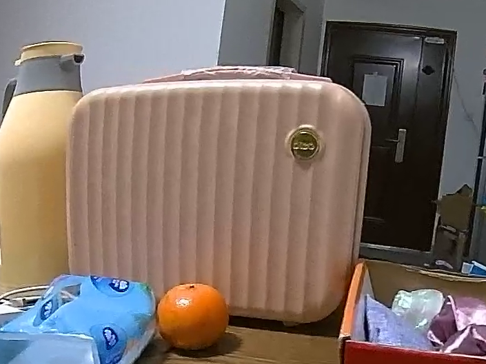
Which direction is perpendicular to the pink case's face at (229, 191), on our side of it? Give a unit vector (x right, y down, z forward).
x=-0.30, y=0.06, z=-0.95
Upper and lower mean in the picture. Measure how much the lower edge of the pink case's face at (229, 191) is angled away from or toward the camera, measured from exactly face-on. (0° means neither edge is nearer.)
Away by 5 degrees
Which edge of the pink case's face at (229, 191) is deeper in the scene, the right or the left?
Left
